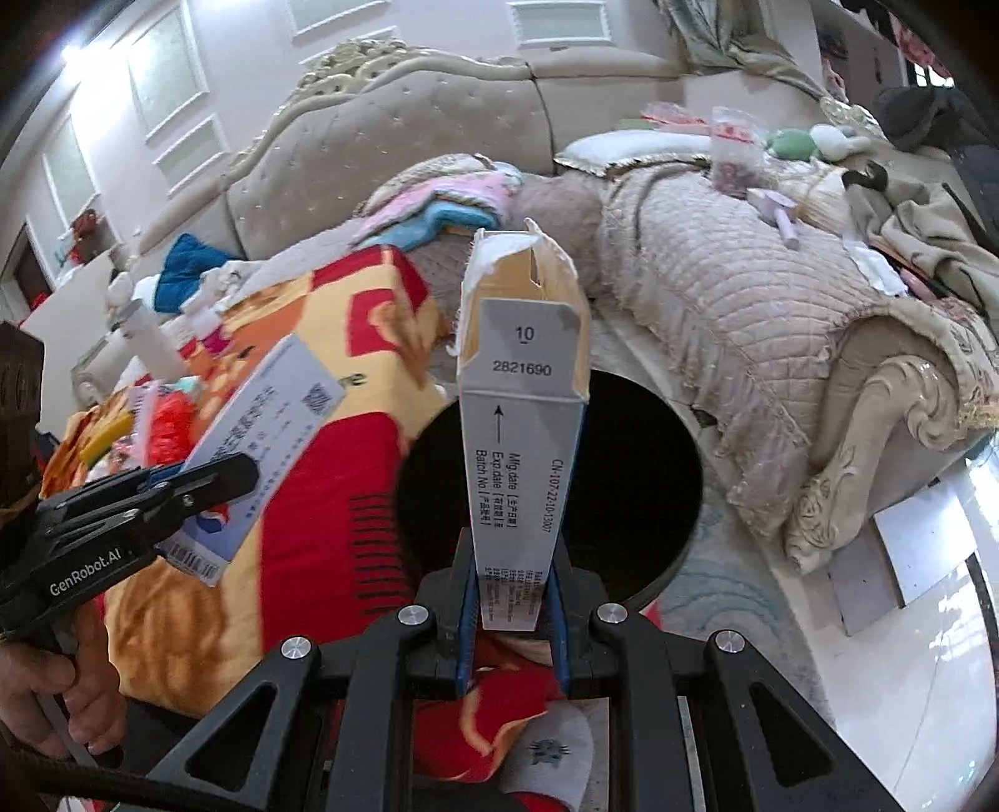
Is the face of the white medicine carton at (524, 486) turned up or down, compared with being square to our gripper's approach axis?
Down.
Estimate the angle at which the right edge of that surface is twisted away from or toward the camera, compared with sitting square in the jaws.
3 degrees toward.
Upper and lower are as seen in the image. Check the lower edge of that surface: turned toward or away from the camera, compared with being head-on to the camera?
Away.
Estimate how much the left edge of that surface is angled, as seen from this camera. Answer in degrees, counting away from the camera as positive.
1
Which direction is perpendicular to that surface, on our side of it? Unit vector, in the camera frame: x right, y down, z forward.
(-0.06, 0.55, -0.83)
